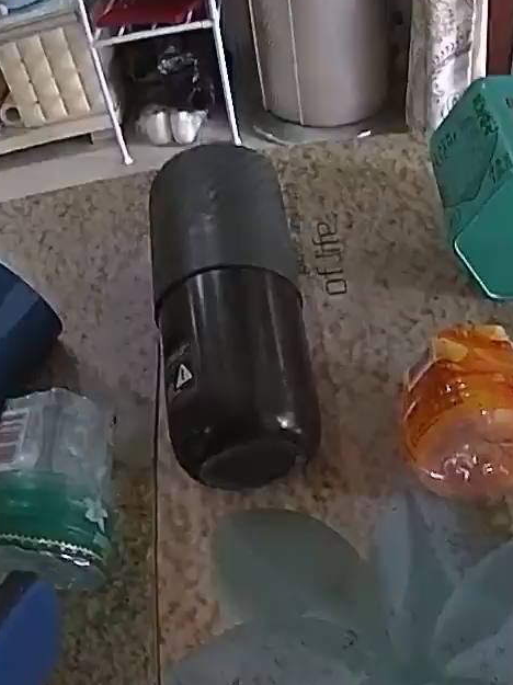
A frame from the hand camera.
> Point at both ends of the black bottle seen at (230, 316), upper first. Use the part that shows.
(219, 144) and (247, 488)
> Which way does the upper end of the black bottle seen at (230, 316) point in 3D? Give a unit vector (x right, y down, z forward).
[-0.09, -0.85, 0.51]
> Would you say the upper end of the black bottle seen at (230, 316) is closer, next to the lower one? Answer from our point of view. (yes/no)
no
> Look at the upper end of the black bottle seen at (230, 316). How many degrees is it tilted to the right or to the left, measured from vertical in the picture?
to the left by 5 degrees
